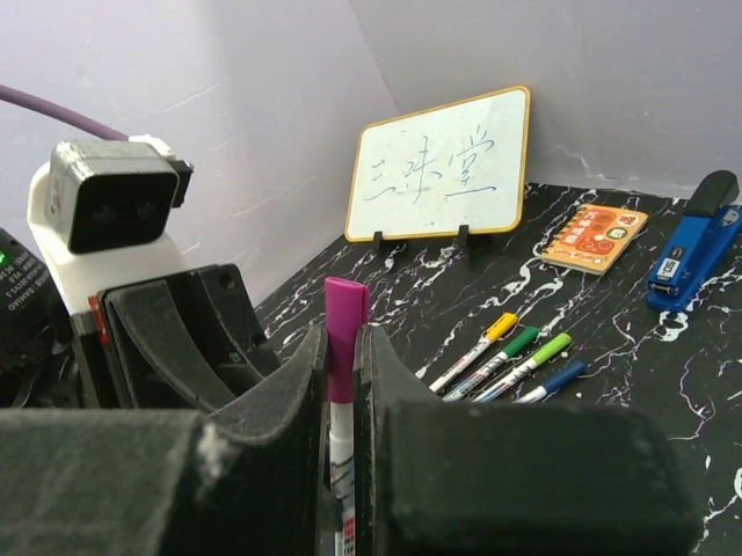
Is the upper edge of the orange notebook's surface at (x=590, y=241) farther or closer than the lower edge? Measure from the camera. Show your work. Normal (right, down, forward): x=-0.42, y=-0.72, z=-0.56
Result: Farther
